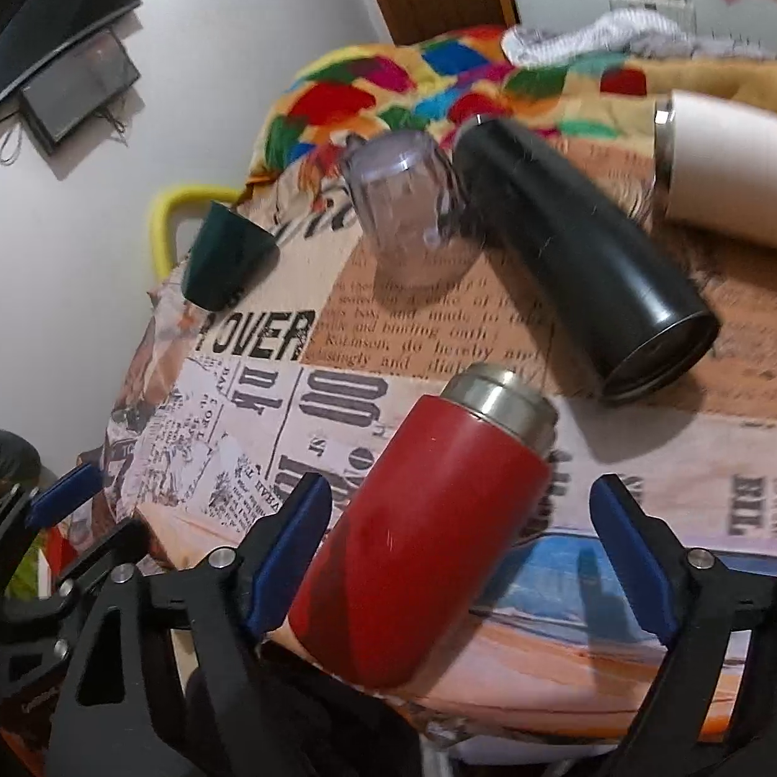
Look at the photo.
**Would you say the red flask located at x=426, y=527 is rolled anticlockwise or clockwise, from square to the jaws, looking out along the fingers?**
clockwise

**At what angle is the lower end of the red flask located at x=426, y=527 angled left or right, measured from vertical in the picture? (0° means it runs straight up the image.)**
left by 32 degrees

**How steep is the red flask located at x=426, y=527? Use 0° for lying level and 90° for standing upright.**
1 degree

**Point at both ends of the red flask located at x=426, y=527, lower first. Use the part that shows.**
x=331, y=672 and x=517, y=375

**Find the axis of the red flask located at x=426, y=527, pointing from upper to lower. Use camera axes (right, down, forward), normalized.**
x=-0.54, y=0.83, z=-0.12

